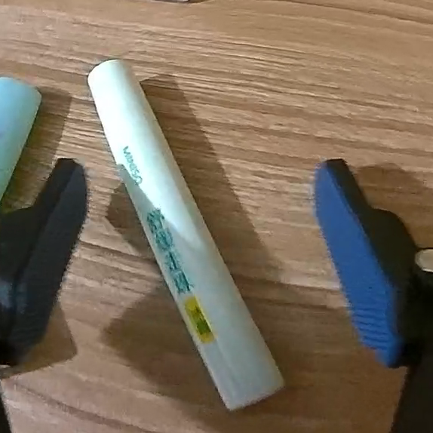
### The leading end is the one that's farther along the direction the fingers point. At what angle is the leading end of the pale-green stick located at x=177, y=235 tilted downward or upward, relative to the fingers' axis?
upward by 38°

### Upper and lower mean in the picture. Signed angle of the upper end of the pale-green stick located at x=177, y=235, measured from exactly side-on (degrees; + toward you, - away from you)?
-17

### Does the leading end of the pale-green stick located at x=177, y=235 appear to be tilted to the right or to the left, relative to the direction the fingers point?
to the left

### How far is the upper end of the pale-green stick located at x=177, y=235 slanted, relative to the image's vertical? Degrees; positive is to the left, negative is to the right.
25

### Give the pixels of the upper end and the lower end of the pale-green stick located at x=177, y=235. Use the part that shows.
x=102, y=62 and x=260, y=401

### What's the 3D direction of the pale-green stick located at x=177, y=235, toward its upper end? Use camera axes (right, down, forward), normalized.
[-0.43, -0.87, 0.25]

